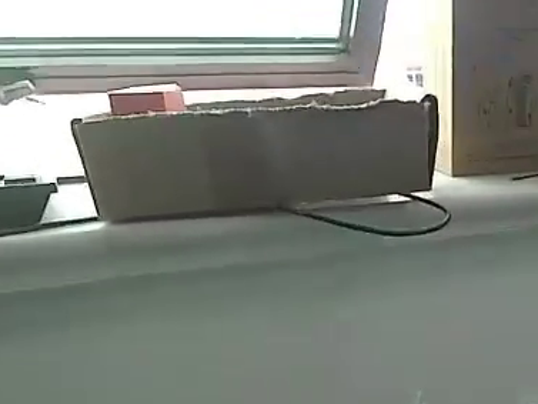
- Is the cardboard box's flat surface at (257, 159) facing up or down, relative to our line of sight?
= down
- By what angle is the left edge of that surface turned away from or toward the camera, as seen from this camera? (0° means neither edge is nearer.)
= away by 4 degrees
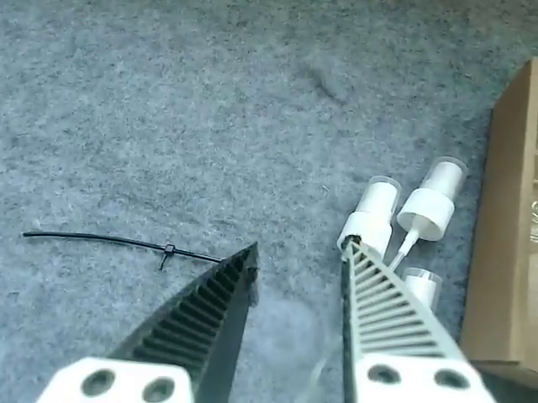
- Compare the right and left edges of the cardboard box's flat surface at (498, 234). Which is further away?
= left
